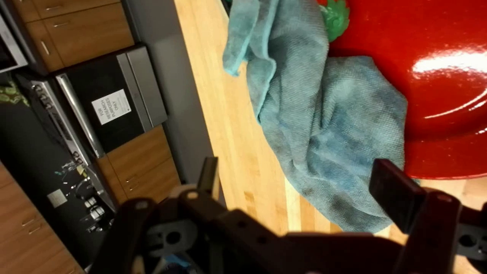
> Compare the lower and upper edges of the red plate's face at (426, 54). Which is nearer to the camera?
the upper edge
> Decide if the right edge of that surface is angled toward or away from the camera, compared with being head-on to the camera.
toward the camera
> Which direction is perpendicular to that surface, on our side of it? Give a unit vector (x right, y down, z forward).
x=-0.67, y=0.46, z=-0.58
